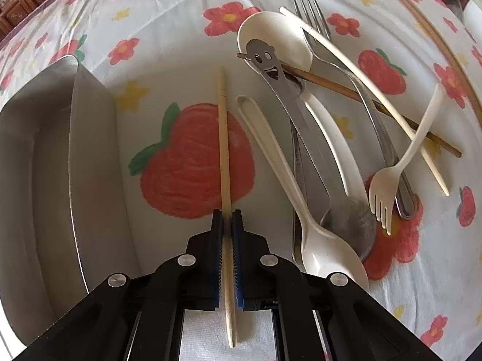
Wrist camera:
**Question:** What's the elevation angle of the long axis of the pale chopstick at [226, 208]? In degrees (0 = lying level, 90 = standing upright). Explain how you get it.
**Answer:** Ends: upper [221, 66]; lower [231, 347]
Axis, lower to upper (right, down, forward): x=-0.05, y=-0.98, z=0.20
Up: x=-0.06, y=-0.19, z=-0.98
Result: 0 degrees

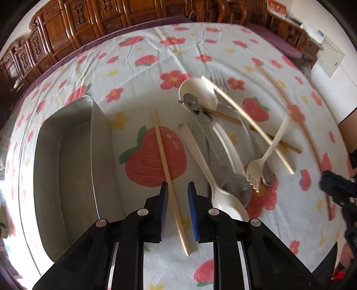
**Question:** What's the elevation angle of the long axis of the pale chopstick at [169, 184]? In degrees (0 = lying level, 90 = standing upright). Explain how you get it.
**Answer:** Ends: upper [153, 110]; lower [187, 256]
Axis, lower to upper (right, down, forward): x=-0.24, y=-0.89, z=0.39
Up: x=-0.03, y=-0.40, z=-0.92
Result: 0 degrees

